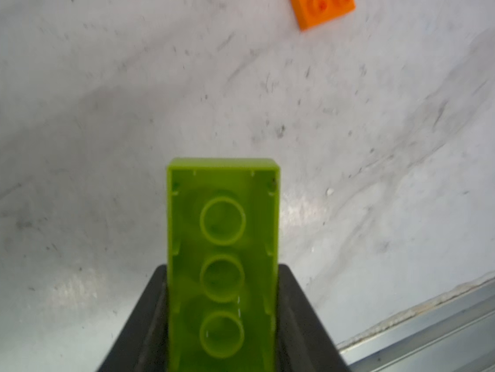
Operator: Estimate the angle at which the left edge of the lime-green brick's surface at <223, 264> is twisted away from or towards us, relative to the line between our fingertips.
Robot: Away by 1°.
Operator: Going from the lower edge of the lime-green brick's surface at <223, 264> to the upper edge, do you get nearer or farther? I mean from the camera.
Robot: Nearer.
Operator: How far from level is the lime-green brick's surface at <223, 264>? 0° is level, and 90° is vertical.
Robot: 13°.
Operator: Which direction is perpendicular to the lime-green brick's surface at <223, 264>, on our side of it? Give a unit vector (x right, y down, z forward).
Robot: (0.10, 0.14, -0.98)
